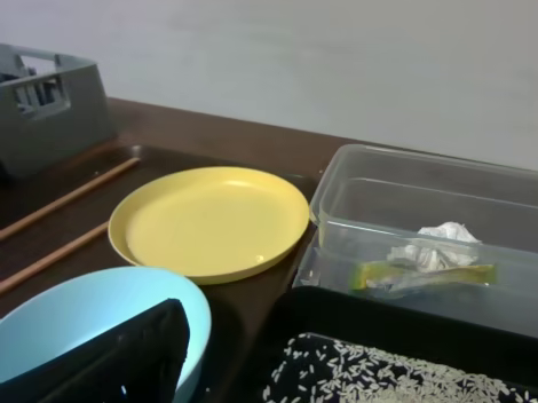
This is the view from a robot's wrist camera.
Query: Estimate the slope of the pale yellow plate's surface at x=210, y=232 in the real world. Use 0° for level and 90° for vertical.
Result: 2°.
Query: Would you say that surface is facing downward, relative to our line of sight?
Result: Nope.
